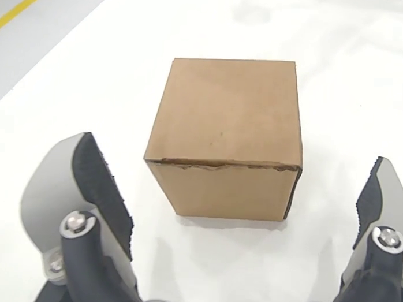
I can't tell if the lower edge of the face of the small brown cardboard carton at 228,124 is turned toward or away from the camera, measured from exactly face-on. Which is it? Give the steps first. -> Normal (right, down, forward): x=-0.17, y=-0.53, z=-0.83
Result: toward the camera
